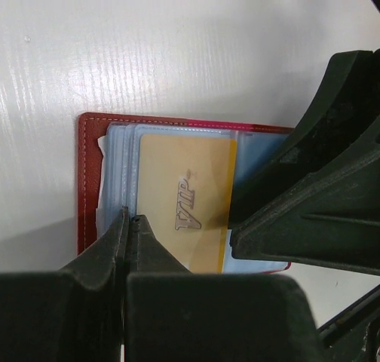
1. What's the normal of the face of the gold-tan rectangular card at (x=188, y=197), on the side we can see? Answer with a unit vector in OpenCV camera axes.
[0.45, 0.17, -0.88]
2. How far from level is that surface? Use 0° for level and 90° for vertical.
10 degrees.
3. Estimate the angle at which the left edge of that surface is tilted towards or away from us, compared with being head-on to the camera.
27 degrees towards us.
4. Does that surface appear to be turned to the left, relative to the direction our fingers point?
Nope.
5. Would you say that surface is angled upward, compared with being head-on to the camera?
Nope.
